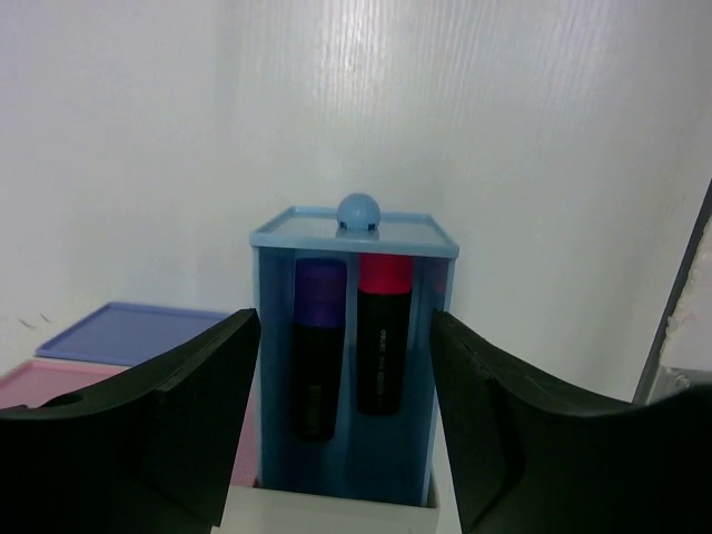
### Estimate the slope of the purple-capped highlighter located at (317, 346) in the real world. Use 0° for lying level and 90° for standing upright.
8°

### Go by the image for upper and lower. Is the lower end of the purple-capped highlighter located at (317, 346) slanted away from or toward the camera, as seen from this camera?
away from the camera

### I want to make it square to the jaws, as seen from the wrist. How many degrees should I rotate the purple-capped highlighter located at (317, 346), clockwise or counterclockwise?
turn it 8° counterclockwise

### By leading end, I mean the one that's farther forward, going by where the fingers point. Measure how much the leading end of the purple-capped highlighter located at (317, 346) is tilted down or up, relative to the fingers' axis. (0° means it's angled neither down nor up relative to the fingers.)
50° up

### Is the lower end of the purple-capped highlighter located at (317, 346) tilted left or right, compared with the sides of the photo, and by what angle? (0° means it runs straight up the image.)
5° left

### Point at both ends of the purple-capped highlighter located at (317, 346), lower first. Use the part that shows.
(309, 440) and (324, 258)

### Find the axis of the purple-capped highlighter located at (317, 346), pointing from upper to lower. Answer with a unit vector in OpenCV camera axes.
[-0.09, 0.98, 0.17]

